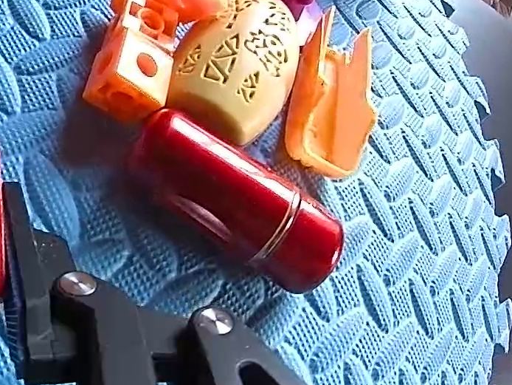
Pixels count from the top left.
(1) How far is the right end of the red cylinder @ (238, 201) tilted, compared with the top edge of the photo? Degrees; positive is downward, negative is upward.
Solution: 35
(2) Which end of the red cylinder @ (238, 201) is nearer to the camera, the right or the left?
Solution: the left end
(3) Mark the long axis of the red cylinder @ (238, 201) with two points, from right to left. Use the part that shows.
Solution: (332, 270) and (139, 133)
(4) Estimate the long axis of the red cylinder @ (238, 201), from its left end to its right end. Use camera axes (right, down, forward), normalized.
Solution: [0.81, 0.55, 0.18]
